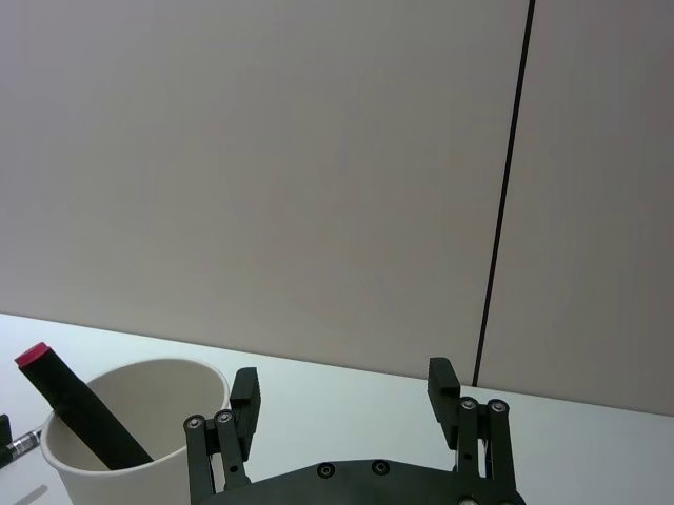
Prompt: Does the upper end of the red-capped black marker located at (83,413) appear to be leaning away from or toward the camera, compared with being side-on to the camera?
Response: Toward the camera.

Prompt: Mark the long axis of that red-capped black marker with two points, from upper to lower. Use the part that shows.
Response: (26,351) and (139,473)

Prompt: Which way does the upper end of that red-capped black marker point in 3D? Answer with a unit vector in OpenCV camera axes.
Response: [-0.49, -0.82, -0.28]

